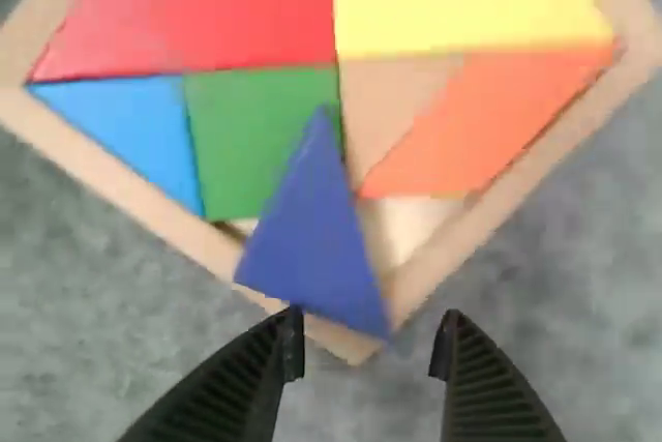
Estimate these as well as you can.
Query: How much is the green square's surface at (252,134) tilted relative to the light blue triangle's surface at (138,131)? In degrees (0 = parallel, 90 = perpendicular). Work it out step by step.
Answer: Normal (right, down, forward): (0.11, 0.27, -0.96)
Other normal: (0.10, 0.29, -0.95)
Result: 2 deg.
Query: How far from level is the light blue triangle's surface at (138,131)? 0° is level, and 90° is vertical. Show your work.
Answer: Normal (right, down, forward): (0.10, 0.29, -0.95)
Up: (0.10, 0.27, -0.96)
Result: 1 deg.
